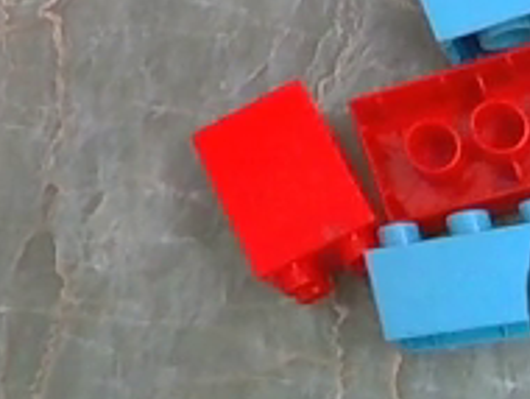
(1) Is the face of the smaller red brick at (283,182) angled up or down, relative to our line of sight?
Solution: up
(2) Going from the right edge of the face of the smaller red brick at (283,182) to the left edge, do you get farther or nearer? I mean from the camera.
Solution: farther
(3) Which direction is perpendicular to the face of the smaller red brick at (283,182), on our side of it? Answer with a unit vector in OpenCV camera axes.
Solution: x=-0.23, y=-0.17, z=-0.96
